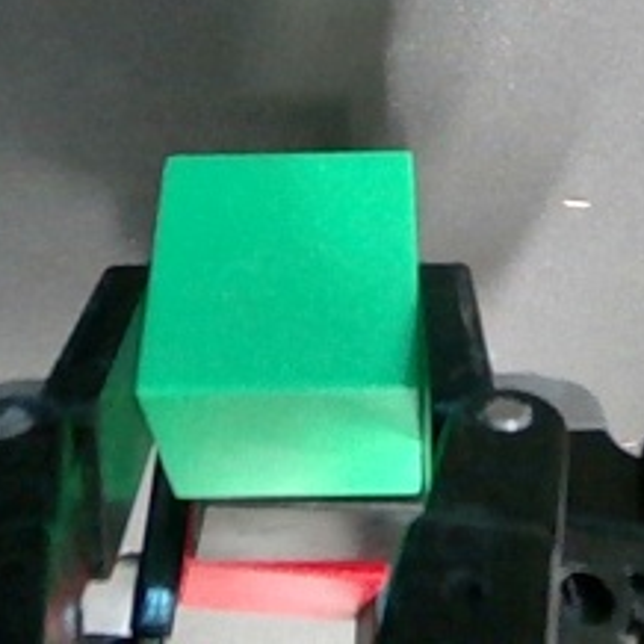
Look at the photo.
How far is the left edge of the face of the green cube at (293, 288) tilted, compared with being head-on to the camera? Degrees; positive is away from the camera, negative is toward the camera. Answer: 5
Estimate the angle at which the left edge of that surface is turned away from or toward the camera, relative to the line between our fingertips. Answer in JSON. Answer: {"direction": "away", "degrees": 1}
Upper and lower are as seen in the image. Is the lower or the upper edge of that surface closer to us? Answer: the lower edge
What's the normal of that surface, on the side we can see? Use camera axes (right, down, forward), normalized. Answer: [-0.06, -0.44, -0.90]
